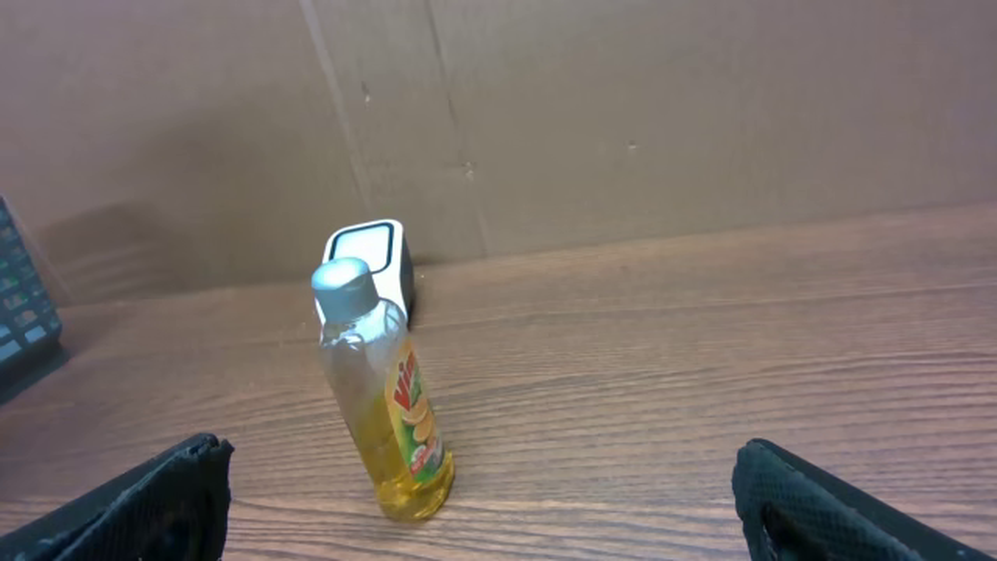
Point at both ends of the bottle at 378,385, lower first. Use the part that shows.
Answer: 425,518 and 334,259
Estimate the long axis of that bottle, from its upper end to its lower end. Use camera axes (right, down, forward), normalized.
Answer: x=0.20, y=0.91, z=0.36
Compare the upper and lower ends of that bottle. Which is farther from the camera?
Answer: lower
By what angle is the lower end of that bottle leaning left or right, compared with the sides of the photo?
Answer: right by 19°
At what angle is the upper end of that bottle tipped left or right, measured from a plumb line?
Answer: right by 1°
